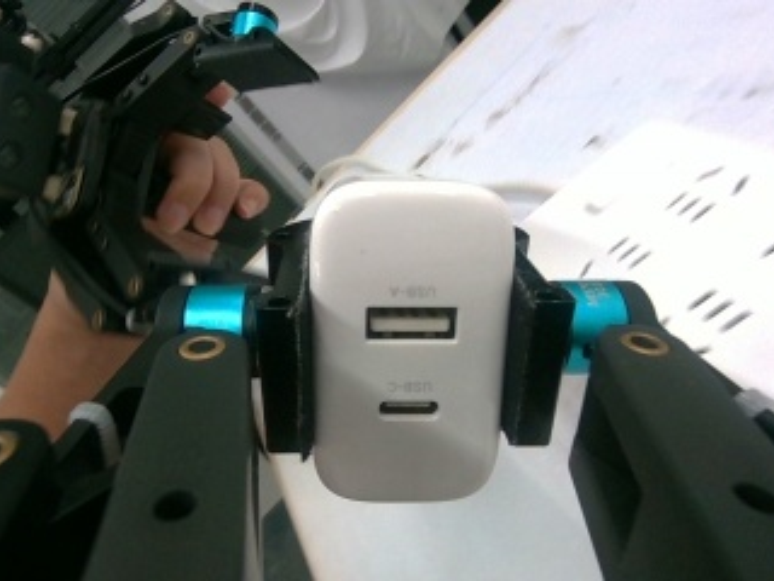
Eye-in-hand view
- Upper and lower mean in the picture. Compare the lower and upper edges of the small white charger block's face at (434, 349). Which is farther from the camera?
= Lower.
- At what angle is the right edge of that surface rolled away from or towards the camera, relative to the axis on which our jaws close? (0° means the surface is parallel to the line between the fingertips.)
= Towards by 2°.
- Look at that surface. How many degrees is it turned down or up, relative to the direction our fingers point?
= Up by 7°.
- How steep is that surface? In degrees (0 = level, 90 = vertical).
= 70°.
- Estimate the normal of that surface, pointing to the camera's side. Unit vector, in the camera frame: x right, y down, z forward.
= (0.04, 0.20, -0.98)
